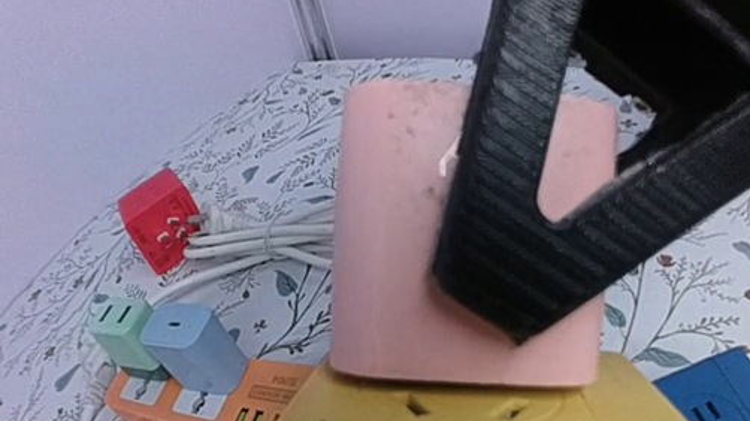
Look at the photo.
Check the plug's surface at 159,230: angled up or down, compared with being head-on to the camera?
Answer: Down
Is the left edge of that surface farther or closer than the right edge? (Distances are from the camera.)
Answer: Closer
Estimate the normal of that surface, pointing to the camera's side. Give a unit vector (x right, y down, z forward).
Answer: (0.54, 0.35, -0.77)
